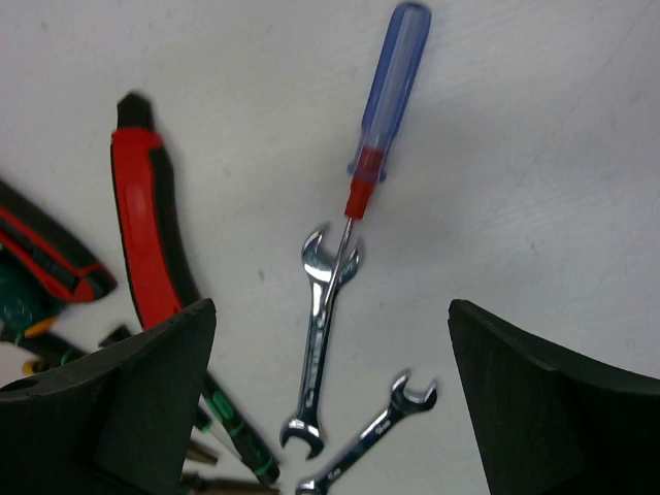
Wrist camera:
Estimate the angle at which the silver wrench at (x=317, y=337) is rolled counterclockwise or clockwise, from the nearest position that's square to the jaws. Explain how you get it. Ends: upper (x=332, y=229); lower (x=299, y=458)
Axis, lower to upper (right, down, forward): [0.14, -0.94, -0.33]
Fingers: [0.00, -0.74, 0.67]
Result: 10° clockwise
